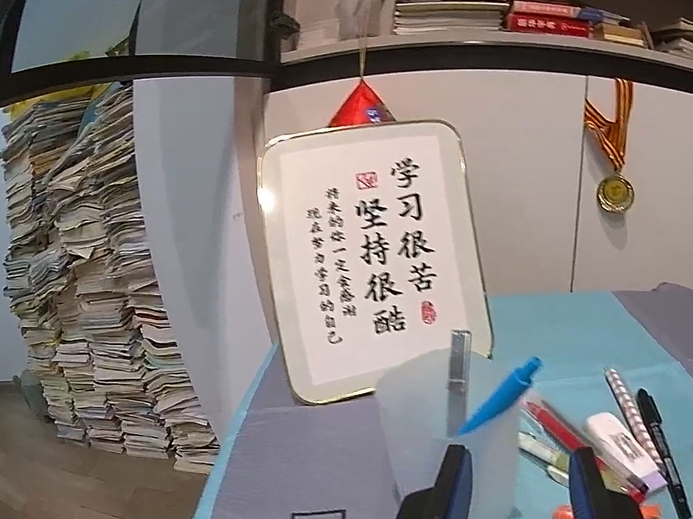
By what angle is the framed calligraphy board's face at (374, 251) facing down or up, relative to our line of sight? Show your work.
Normal (right, down, forward): x=0.03, y=-0.14, z=-0.99
Result: Up by 9 deg.
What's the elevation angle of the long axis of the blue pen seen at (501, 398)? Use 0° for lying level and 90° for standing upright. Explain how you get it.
Ends: right (540, 360); left (461, 436)
Axis, left to right (right, down, forward): x=0.46, y=-0.75, z=-0.48
Up: x=-0.14, y=-0.95, z=-0.29
Result: 52 deg.
